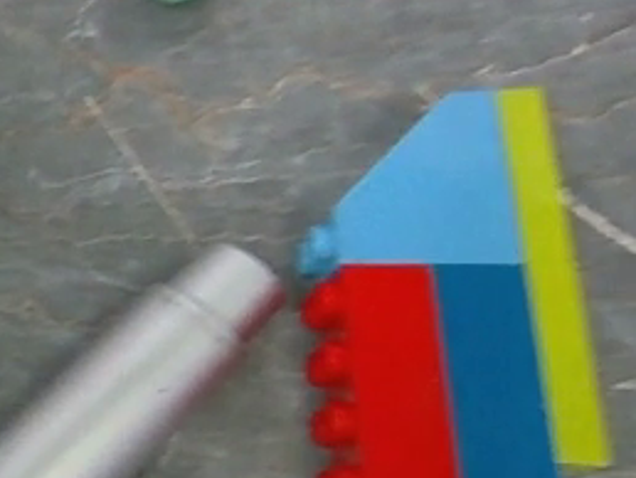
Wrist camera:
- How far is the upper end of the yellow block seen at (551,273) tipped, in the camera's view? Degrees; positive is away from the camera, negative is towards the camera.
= 14
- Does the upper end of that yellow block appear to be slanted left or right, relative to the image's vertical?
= left
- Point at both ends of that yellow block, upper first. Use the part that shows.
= (522,89) and (581,466)
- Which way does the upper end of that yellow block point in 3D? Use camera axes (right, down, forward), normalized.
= (-0.06, -0.96, 0.28)
